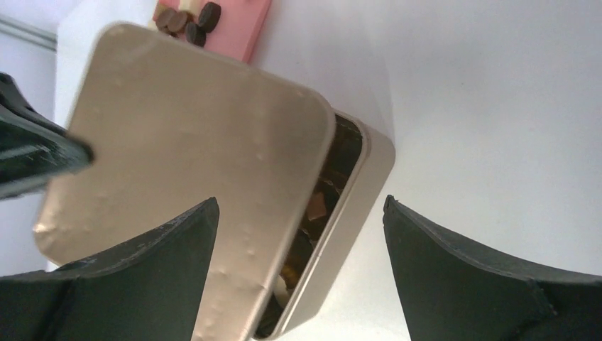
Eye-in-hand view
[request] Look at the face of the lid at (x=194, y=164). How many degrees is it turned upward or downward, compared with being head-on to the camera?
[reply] up by 2 degrees
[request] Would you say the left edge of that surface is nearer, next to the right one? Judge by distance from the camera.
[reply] no
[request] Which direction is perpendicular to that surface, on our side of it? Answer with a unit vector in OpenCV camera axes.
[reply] (-0.20, -0.01, -0.98)
